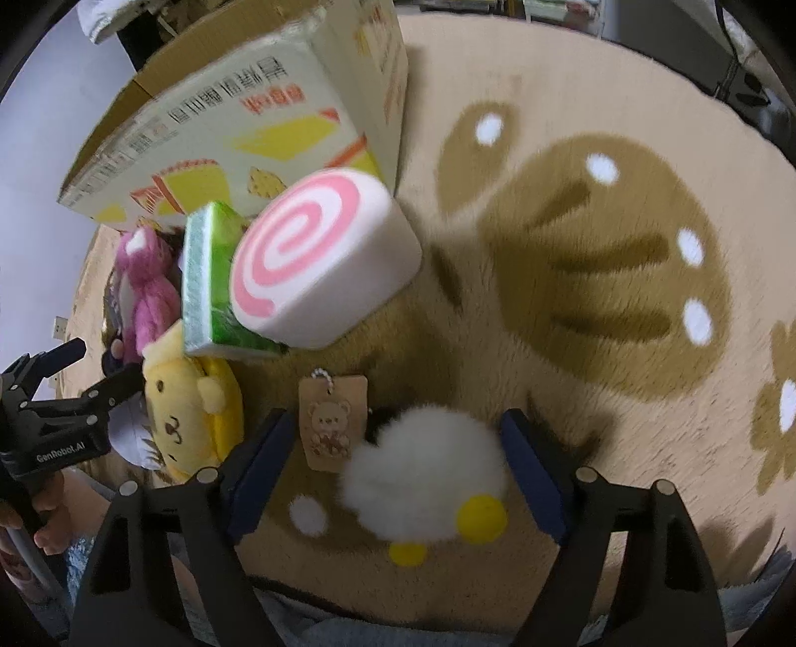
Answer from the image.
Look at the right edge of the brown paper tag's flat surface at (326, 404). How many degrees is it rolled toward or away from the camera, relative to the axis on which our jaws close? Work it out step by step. Normal (right, down, forward): x=-0.30, y=-0.19, z=-0.93
Line between the fingertips: x=1.00, y=0.00, z=0.01
Result: Toward by 18°.
